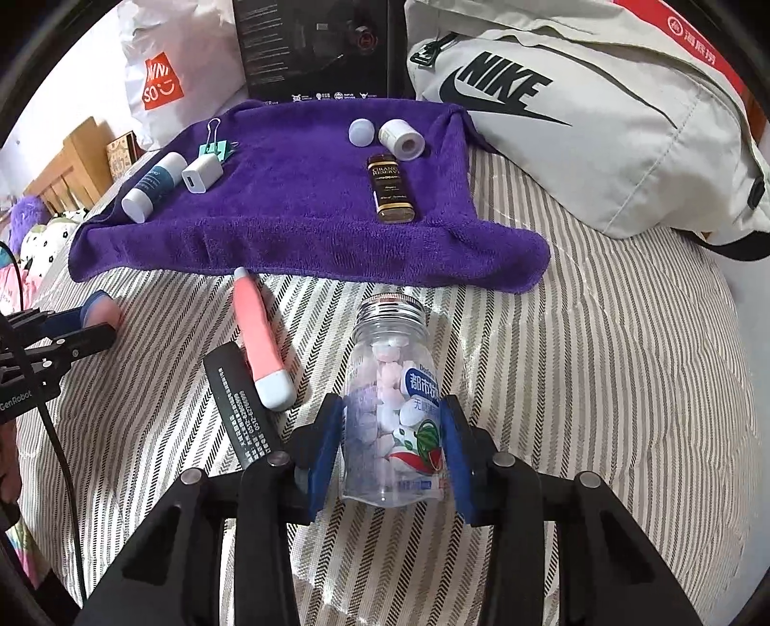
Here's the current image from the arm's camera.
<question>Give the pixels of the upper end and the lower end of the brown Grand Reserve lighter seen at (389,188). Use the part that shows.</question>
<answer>(380,153) and (399,224)</answer>
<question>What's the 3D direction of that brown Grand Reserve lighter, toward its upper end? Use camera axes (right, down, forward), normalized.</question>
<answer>(-0.14, -0.85, 0.51)</answer>
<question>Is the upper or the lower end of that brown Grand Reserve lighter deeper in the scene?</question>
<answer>upper</answer>
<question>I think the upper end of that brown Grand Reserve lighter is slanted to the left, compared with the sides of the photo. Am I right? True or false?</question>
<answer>true</answer>
